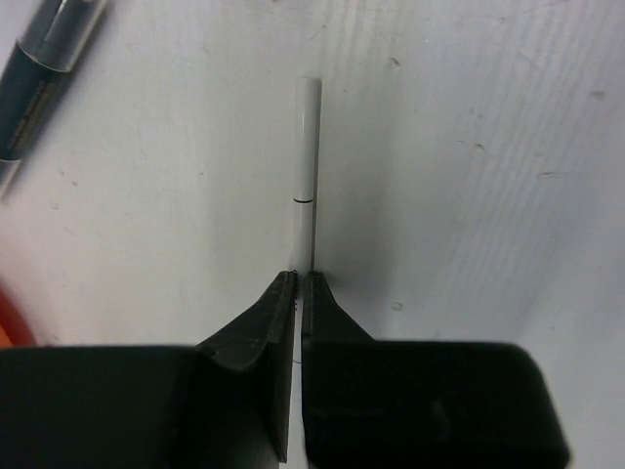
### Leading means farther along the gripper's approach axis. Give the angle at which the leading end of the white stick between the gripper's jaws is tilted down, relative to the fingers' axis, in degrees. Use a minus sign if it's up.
-66

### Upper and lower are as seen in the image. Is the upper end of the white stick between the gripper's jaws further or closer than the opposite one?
Closer.

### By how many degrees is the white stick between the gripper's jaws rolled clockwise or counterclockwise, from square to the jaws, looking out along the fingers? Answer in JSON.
{"direction": "clockwise", "degrees": 4}

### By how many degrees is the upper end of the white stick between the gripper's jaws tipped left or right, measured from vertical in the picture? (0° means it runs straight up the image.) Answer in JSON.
{"direction": "right", "degrees": 2}

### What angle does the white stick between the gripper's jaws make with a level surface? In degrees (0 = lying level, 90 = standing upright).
0°.

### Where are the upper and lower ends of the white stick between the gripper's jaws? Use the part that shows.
(308, 77) and (301, 282)

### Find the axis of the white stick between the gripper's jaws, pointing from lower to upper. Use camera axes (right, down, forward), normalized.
x=0.04, y=-0.90, z=-0.44

